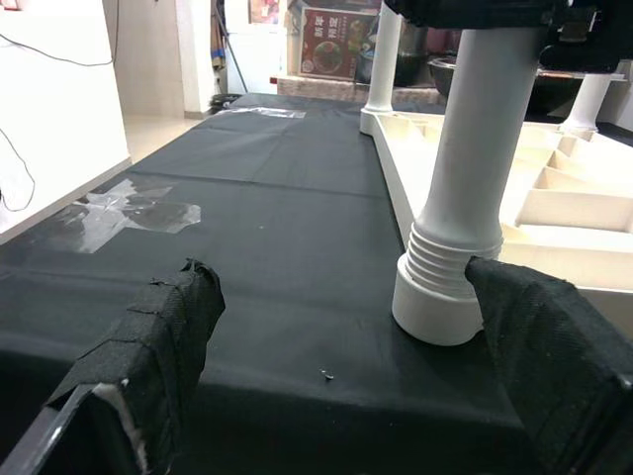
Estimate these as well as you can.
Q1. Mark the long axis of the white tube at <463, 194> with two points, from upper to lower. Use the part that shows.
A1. <513, 27> and <419, 339>

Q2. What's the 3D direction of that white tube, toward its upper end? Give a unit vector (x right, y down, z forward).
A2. x=0.14, y=-0.90, z=-0.40

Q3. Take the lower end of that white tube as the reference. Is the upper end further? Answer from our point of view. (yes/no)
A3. no

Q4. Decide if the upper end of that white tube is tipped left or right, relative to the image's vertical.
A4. right

